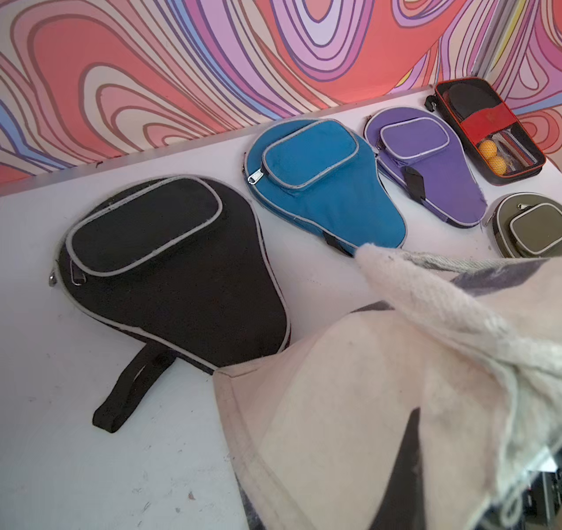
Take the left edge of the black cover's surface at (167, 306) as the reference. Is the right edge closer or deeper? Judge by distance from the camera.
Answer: Closer
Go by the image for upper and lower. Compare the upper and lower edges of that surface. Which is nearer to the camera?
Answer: Lower
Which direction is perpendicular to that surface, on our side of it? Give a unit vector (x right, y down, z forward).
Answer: (-0.18, -0.35, -0.92)
